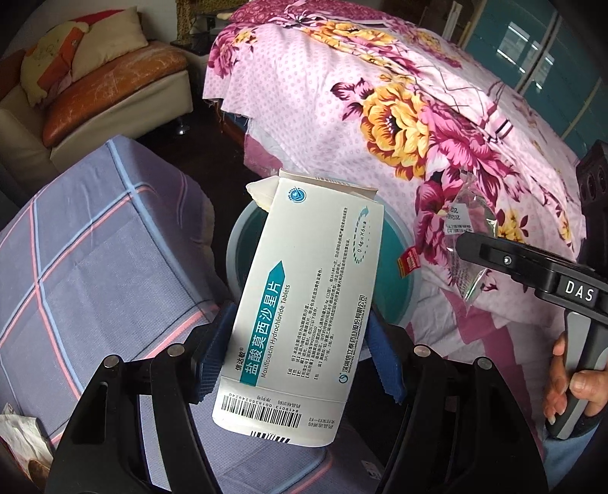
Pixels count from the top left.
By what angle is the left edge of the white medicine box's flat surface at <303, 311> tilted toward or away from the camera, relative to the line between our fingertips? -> Toward by 4°.
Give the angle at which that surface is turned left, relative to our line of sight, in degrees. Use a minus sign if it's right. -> -6
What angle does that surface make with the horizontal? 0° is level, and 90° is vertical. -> 8°.
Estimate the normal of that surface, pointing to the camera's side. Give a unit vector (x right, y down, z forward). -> [0.11, -0.31, -0.94]
